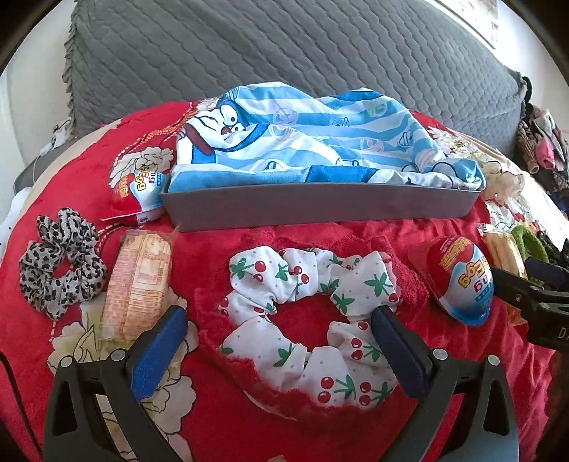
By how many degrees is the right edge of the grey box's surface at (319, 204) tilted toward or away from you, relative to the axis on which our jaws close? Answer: Away by 5°.
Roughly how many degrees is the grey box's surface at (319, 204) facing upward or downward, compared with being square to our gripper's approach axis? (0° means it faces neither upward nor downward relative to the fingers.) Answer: Down by 30°.
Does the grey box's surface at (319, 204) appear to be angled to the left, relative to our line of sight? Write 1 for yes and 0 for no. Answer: 0
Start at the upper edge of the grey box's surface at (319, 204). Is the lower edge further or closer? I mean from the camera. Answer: Further.
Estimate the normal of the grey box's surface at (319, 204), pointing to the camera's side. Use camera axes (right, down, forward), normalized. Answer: x=0.10, y=0.67, z=-0.74
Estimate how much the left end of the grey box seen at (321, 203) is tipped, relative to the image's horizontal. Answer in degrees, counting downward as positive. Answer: 2
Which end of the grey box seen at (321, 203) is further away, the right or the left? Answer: Right.
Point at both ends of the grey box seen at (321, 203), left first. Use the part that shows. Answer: (162, 215) and (479, 206)
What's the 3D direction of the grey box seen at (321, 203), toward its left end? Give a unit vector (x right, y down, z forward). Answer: x=-1.00, y=0.06, z=-0.08
